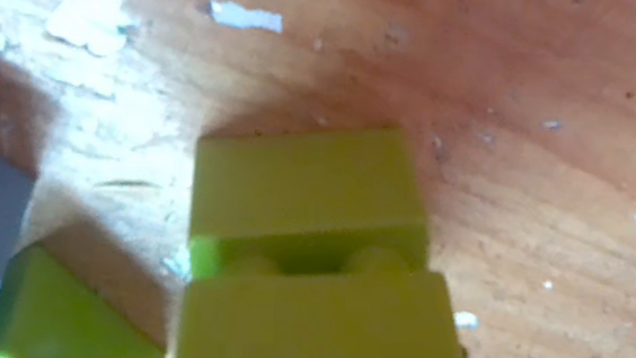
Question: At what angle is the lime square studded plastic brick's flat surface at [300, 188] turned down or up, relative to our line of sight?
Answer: 44° up

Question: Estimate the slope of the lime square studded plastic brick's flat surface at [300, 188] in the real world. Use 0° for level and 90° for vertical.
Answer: 84°

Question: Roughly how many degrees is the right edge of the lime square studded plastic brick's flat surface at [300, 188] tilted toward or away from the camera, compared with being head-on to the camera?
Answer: 4° toward

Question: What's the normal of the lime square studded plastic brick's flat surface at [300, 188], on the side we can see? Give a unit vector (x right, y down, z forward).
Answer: [-0.03, -0.71, -0.71]

